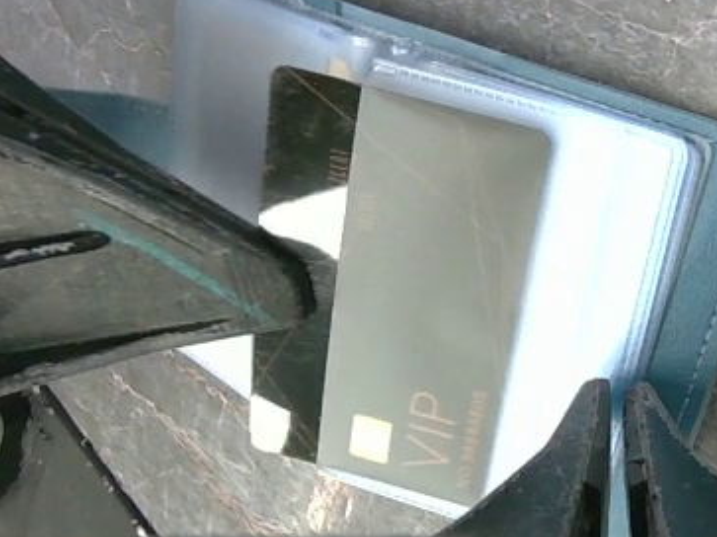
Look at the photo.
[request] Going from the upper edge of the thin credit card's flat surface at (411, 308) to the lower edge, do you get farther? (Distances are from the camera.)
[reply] Yes
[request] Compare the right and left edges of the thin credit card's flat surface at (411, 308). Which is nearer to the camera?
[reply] Right
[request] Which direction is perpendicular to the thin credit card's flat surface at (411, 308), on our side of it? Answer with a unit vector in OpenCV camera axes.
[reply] x=-0.48, y=0.25, z=-0.84
